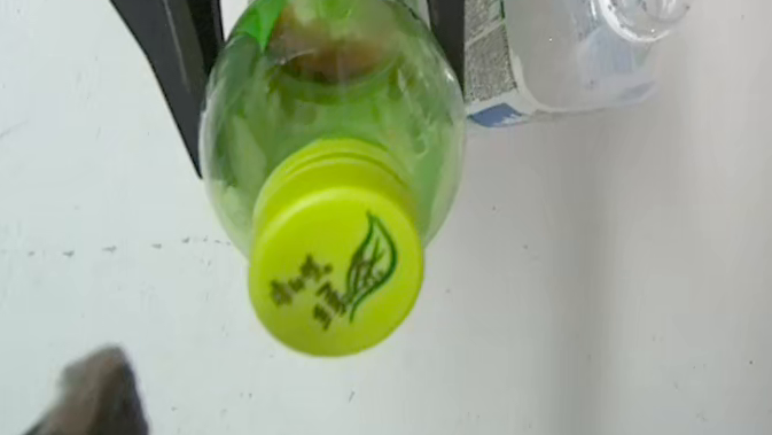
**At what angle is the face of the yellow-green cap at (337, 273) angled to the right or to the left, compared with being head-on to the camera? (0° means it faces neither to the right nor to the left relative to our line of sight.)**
right by 1°

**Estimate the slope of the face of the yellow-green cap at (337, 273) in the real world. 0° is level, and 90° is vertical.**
29°

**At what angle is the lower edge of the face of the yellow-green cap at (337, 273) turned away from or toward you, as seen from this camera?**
away by 31°

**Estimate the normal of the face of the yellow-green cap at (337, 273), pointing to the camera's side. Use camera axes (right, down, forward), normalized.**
[0.07, 0.47, -0.88]

